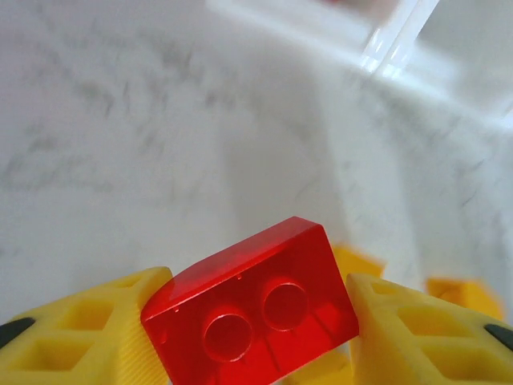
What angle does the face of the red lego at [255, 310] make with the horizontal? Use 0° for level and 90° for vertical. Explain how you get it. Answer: Normal (right, down, forward): [0.17, 0.01, -0.99]
Up: [0.25, -0.16, -0.95]
Result: 11 degrees
